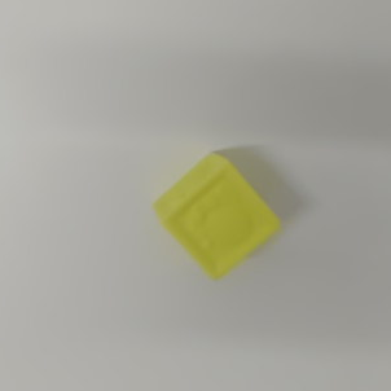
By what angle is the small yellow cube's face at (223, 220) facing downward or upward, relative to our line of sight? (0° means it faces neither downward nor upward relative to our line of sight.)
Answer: Downward by 14°.
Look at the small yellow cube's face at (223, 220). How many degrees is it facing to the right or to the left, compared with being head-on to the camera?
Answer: To the right by 8°.
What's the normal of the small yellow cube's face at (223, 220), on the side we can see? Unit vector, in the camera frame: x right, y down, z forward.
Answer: (0.09, 0.20, -0.98)
